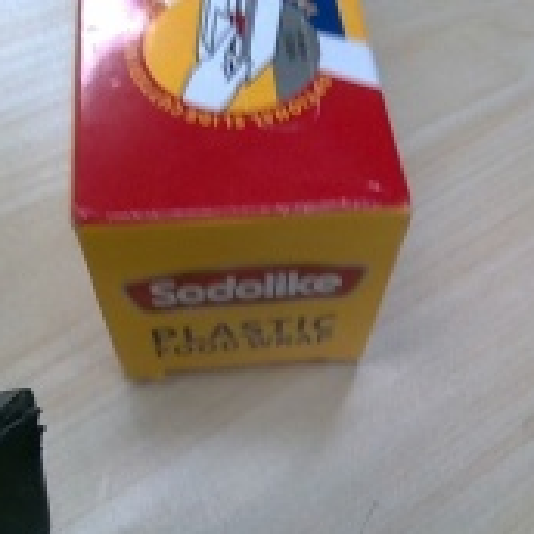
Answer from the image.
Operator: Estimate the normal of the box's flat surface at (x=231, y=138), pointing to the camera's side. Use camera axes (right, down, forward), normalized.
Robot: (0.06, -0.54, -0.84)
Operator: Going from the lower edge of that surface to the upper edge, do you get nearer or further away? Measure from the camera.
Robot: further away
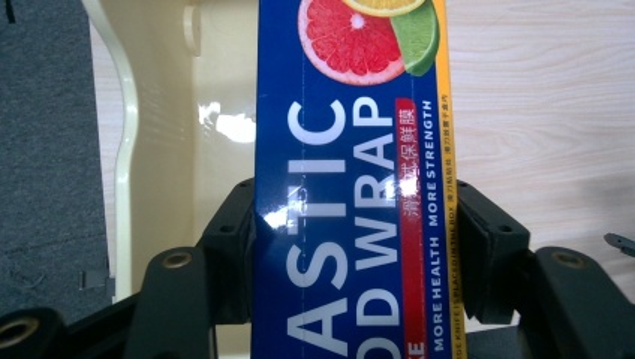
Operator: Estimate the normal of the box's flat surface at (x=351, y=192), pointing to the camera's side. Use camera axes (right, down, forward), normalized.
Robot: (0.02, -0.14, -0.99)
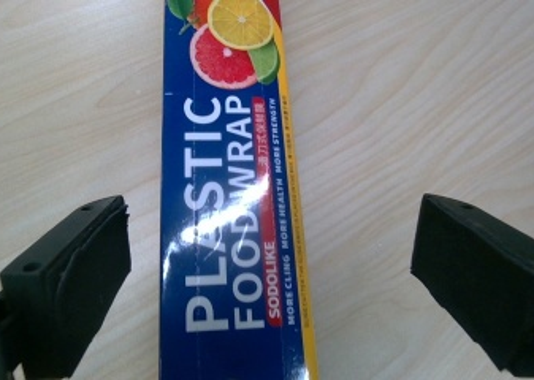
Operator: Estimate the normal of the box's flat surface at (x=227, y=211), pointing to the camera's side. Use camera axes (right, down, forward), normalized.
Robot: (0.19, -0.29, -0.94)
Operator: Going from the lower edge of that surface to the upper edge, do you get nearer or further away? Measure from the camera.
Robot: further away
